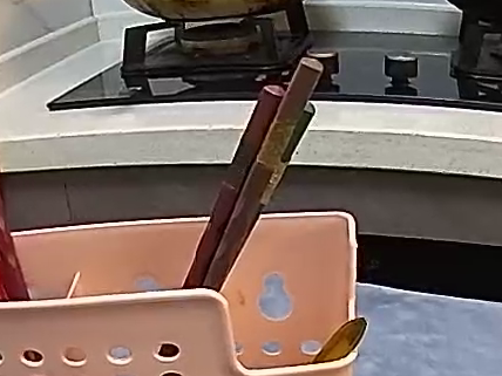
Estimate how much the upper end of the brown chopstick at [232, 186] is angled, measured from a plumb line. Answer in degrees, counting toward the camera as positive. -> 6
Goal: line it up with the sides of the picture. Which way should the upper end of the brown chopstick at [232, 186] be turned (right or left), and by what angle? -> Turn it left by 23 degrees
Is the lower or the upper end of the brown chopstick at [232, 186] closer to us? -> The upper end
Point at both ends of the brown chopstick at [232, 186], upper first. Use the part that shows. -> [276, 83] and [189, 289]
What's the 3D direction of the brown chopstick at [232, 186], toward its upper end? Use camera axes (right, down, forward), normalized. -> (0.35, -0.84, -0.42)
